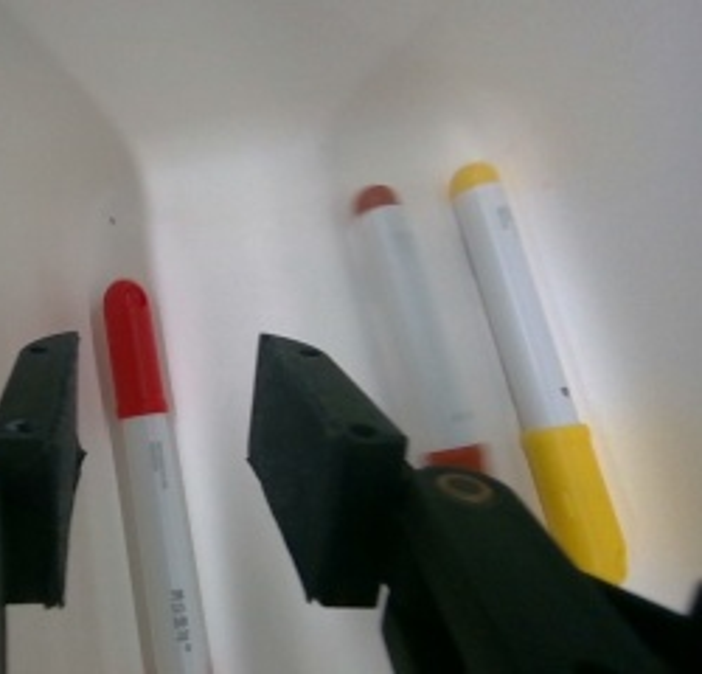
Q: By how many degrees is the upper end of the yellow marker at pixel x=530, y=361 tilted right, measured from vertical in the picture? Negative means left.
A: -17
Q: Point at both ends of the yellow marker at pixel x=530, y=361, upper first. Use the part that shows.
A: x=469, y=165 and x=600, y=583
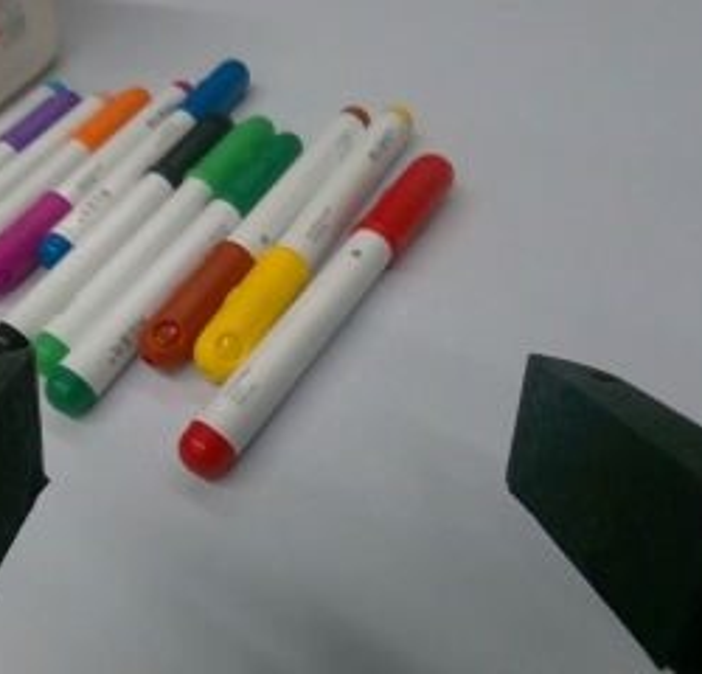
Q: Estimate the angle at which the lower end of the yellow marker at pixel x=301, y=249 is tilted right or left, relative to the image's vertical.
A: left by 38°
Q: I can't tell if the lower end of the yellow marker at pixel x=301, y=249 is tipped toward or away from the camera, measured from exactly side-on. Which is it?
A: toward the camera
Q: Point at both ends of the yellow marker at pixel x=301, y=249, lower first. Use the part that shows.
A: x=204, y=373 and x=407, y=111
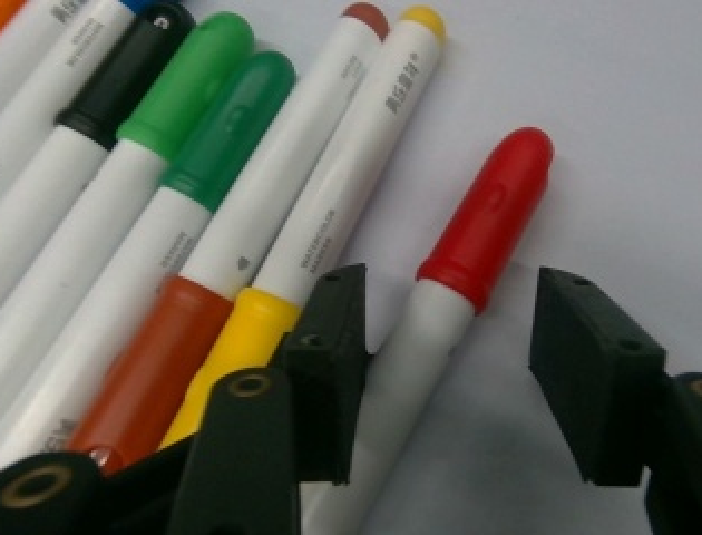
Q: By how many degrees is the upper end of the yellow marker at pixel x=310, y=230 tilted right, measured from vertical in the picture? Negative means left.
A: 31
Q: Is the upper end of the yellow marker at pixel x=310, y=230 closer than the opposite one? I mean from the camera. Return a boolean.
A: false
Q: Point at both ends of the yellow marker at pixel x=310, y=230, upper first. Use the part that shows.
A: x=439, y=15 and x=179, y=452
